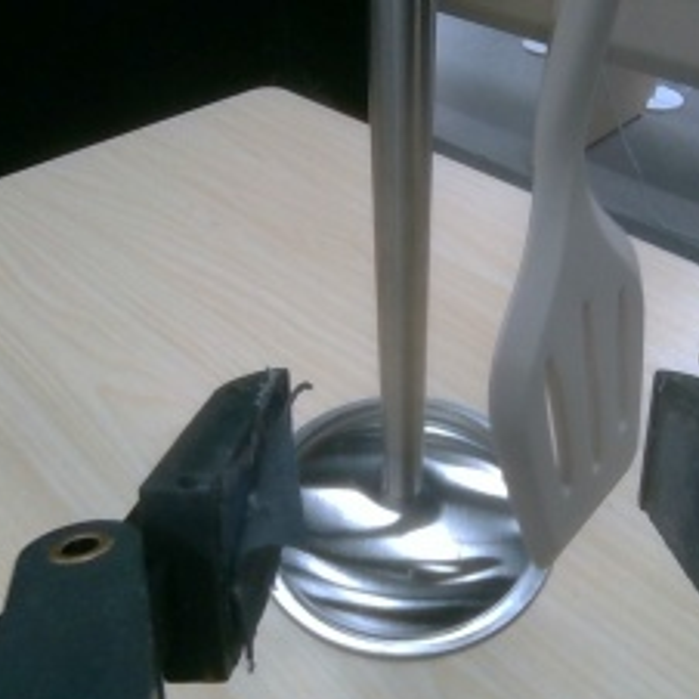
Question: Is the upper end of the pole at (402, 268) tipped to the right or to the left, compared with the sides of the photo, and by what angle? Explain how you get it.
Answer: Ends: upper (400, 1); lower (403, 508)
Result: 0°.

